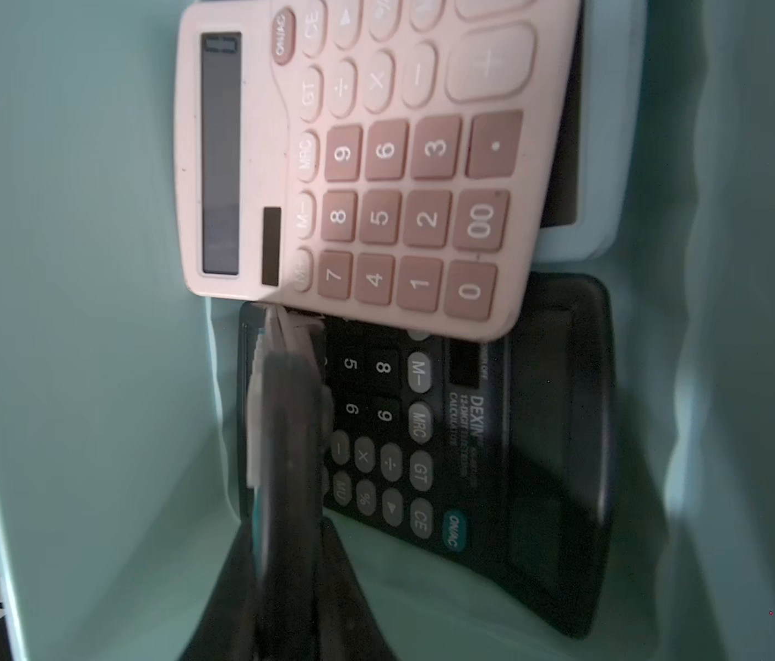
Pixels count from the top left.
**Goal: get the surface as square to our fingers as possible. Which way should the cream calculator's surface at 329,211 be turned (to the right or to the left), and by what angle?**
turn it to the right by 39 deg

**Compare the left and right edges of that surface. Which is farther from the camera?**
the left edge

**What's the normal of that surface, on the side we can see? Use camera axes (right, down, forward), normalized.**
x=-0.41, y=0.15, z=-0.90

